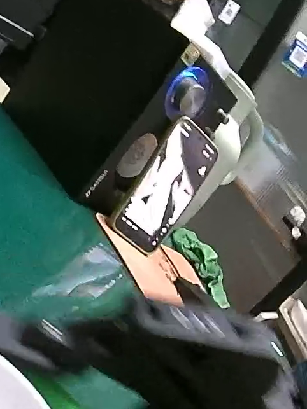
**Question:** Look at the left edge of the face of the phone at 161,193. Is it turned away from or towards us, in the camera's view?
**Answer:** towards us

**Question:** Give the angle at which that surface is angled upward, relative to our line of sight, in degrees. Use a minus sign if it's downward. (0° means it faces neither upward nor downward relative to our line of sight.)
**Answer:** -25

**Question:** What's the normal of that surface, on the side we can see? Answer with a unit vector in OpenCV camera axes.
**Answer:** [0.49, 0.38, -0.78]

